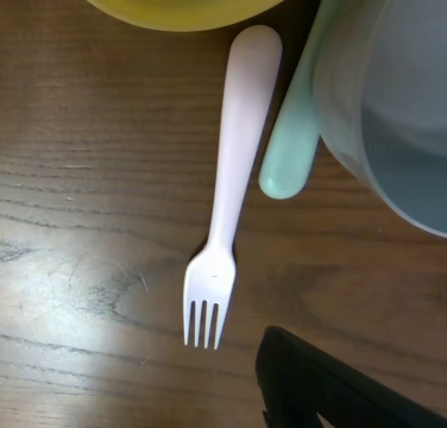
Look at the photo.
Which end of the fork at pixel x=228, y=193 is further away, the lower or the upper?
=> Lower.
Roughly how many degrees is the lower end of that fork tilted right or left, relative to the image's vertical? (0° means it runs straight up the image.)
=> 12 degrees left.
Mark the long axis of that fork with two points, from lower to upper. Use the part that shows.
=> x=195, y=346 and x=262, y=26
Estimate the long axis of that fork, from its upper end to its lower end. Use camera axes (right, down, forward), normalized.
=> x=-0.18, y=0.94, z=0.30
